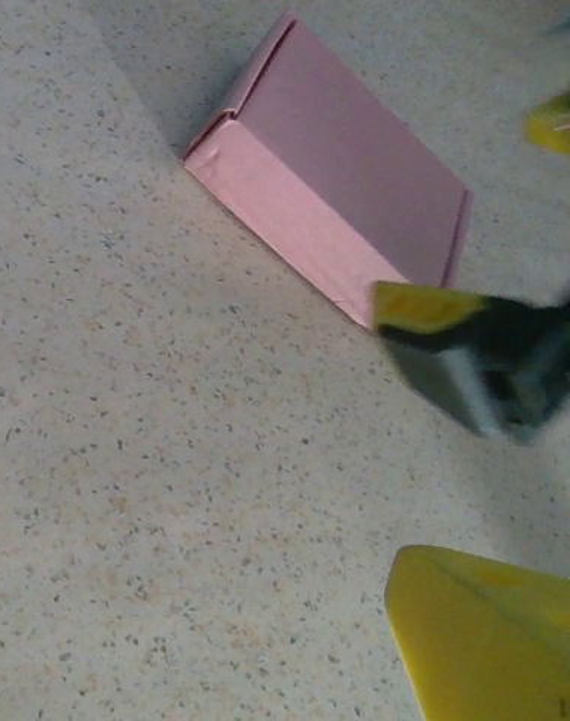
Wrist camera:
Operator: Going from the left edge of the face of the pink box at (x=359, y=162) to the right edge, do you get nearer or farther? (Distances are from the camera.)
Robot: Farther.
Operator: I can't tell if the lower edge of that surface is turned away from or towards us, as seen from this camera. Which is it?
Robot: Towards us.
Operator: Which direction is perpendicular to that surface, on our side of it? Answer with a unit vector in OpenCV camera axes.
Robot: (0.67, -0.28, -0.69)
